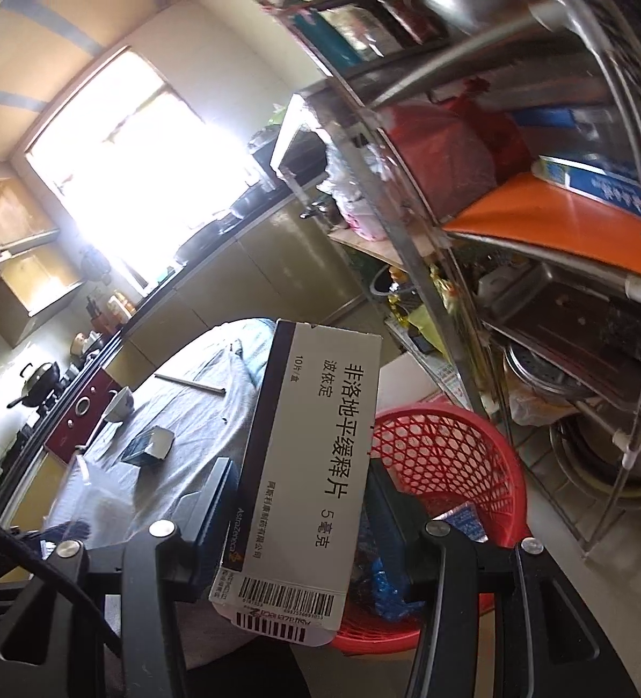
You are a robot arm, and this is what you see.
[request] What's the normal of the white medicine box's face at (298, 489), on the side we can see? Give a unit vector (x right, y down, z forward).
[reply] [-0.02, -0.55, -0.83]
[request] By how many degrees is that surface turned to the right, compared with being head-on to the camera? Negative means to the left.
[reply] -5
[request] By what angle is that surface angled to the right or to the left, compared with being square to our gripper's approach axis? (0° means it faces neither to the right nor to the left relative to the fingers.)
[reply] 7 degrees left
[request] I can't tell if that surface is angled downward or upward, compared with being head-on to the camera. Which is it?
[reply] up
